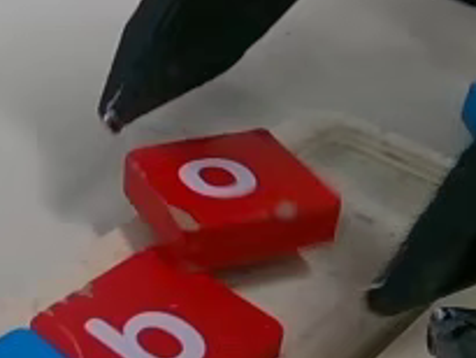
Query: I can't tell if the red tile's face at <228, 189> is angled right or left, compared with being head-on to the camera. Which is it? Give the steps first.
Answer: Normal (right, down, forward): [0.14, -0.81, -0.56]
Result: right
